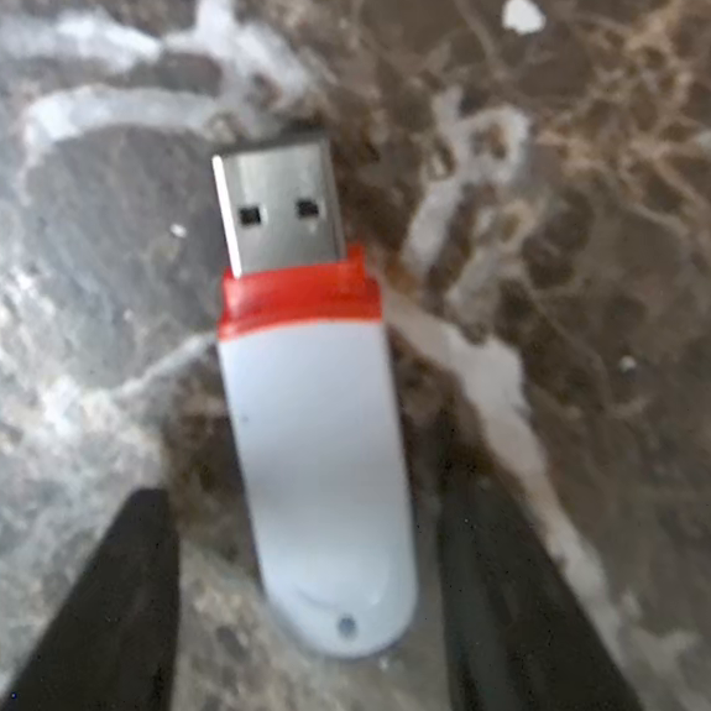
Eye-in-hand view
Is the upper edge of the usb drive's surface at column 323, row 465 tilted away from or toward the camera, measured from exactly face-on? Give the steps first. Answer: Normal (right, down, forward): [0.00, 0.52, -0.85]
Result: Toward the camera.
